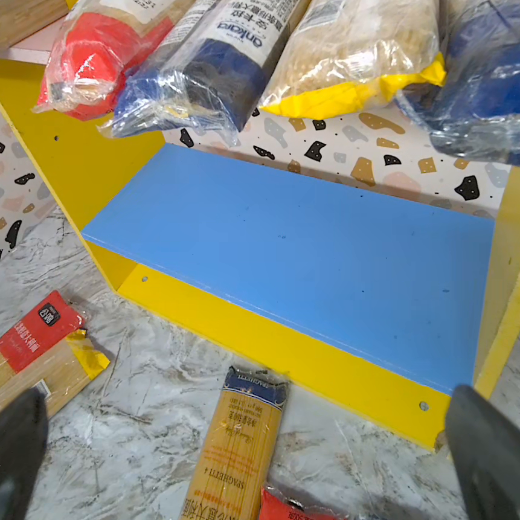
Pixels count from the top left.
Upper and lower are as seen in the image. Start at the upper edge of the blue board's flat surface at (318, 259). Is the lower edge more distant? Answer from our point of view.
No.
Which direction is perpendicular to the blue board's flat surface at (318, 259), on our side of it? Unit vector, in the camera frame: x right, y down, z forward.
[-0.15, -0.61, -0.78]
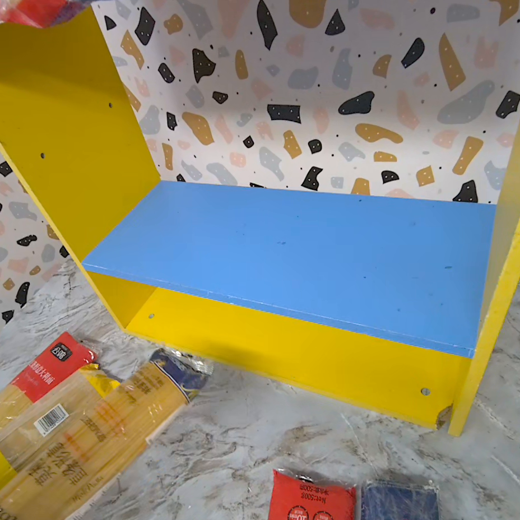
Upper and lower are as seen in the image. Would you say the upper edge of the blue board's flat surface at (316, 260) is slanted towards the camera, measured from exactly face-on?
No.
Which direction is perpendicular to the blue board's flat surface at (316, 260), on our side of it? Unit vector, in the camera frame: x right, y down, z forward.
[-0.20, -0.76, -0.62]
